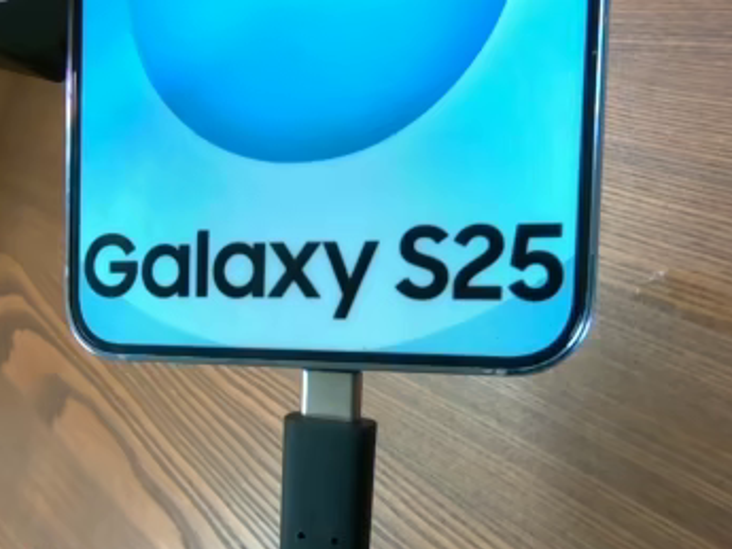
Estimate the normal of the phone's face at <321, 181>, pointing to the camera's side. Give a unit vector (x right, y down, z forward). (-0.19, -0.07, -0.98)
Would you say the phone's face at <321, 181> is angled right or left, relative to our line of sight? left
